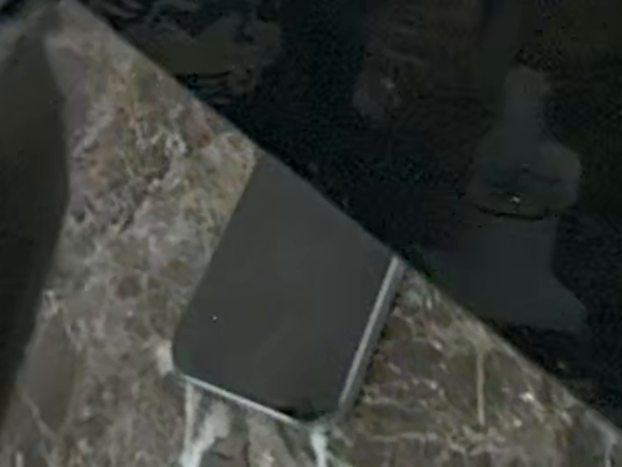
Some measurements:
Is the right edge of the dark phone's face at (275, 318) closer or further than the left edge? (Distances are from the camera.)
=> Closer.
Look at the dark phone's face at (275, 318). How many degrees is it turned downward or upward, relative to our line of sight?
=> Up by 24°.
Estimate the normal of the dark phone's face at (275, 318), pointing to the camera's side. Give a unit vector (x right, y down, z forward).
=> x=-0.40, y=-0.40, z=-0.83
